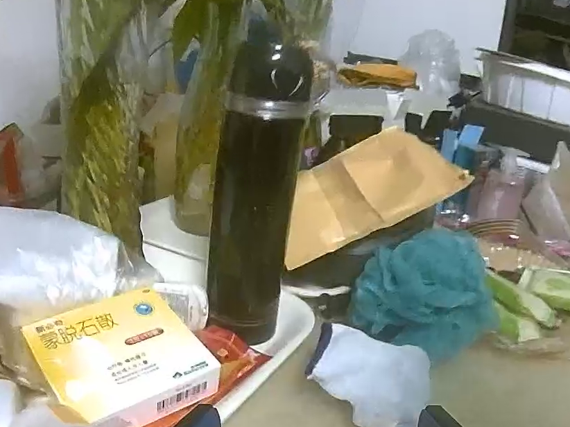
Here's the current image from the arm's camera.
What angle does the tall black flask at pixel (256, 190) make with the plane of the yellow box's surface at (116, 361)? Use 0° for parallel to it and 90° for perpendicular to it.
79 deg
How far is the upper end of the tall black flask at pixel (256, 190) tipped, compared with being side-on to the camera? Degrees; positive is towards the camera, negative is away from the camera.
18
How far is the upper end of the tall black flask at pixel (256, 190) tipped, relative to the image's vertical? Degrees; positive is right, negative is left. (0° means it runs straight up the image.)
7
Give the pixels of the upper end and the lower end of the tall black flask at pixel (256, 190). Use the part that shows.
(277, 38) and (239, 342)
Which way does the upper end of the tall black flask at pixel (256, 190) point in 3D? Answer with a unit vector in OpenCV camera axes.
x=0.14, y=-0.94, z=-0.32
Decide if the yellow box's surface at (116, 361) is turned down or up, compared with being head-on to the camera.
up
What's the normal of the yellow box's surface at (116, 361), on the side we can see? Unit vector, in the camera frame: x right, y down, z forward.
x=0.23, y=-0.85, z=-0.47
